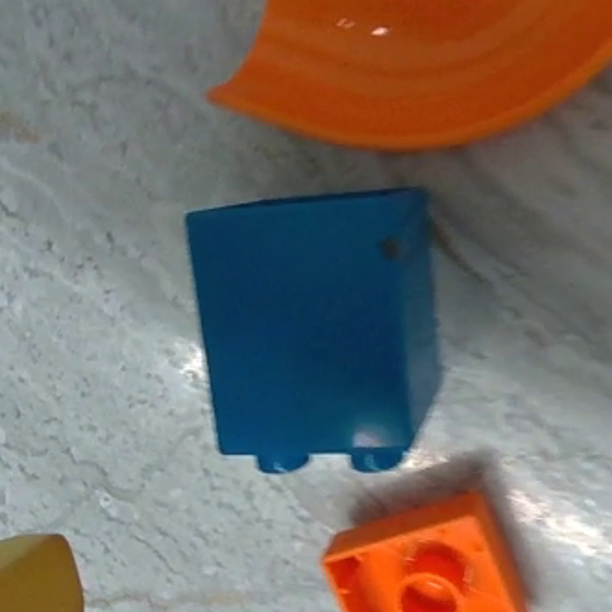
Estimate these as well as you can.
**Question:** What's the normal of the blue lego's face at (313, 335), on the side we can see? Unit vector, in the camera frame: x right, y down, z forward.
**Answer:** x=-0.34, y=0.20, z=-0.92

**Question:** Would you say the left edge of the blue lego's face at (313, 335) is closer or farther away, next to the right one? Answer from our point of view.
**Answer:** Farther away.

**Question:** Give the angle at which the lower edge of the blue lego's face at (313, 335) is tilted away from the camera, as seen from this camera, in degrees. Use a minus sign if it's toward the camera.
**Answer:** 14

